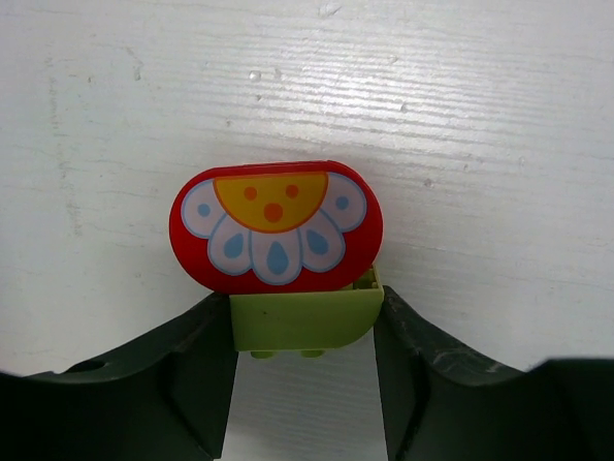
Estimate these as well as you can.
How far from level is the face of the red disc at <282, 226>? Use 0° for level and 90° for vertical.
2 degrees

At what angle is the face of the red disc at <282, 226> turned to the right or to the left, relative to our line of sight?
7 degrees to the left

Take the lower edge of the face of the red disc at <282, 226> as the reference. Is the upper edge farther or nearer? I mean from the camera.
Nearer

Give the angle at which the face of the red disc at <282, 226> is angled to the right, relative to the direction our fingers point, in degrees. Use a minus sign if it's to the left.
-1

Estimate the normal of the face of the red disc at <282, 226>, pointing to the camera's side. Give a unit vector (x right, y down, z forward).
[-0.06, 0.19, -0.98]

